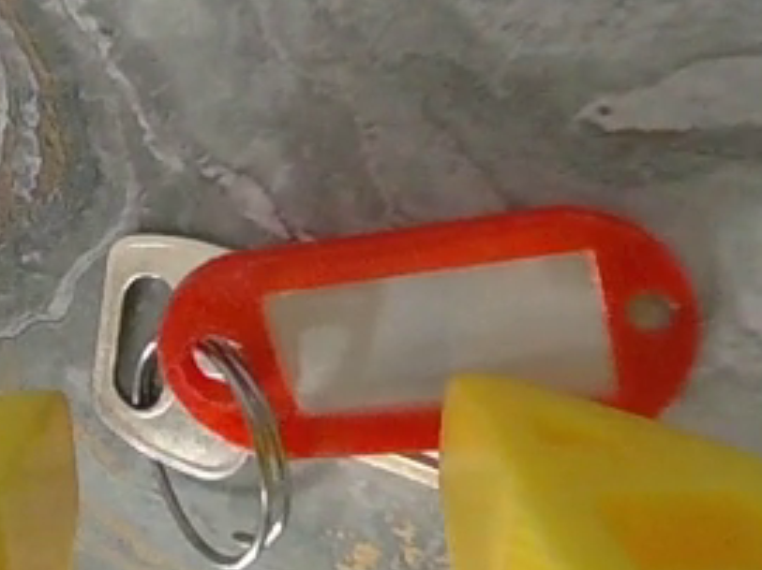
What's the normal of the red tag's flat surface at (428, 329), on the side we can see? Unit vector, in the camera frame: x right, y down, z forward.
x=-0.23, y=0.33, z=-0.91
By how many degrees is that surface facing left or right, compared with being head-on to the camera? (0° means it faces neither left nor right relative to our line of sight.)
12° left
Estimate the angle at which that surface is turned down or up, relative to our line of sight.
22° down
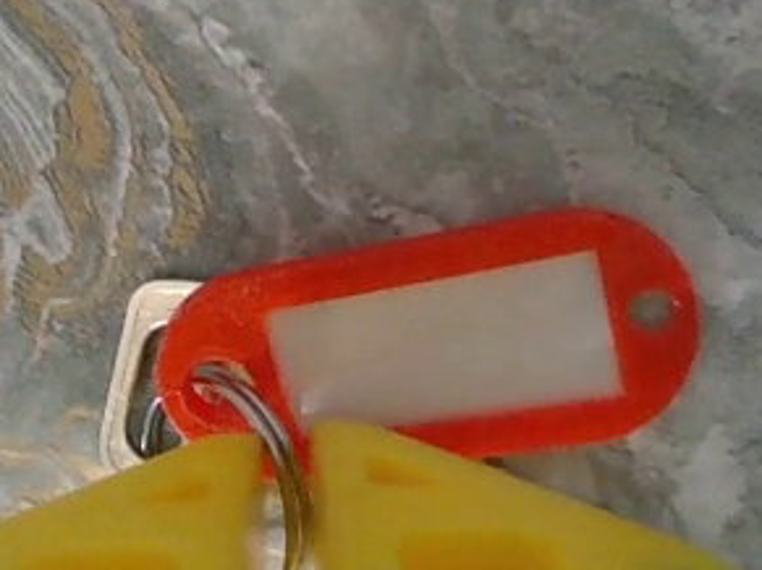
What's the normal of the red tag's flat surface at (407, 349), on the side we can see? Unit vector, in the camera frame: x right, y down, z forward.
x=-0.11, y=0.28, z=-0.95
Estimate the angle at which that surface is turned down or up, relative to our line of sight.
20° down
